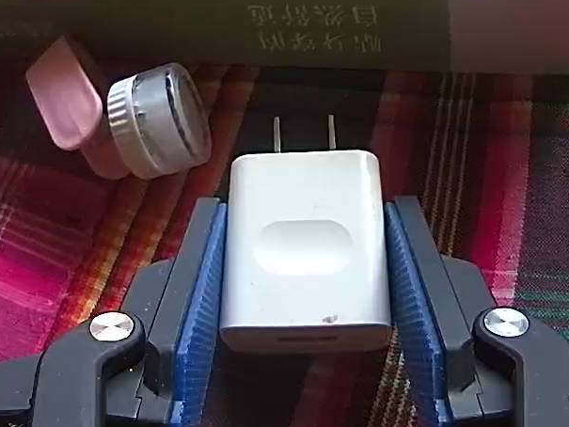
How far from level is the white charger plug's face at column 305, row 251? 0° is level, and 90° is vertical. 9°
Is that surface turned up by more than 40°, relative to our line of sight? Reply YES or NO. NO
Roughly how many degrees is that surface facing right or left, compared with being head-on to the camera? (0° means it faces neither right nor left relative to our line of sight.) 4° left
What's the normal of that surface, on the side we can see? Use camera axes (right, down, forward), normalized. (-0.09, -0.44, -0.89)
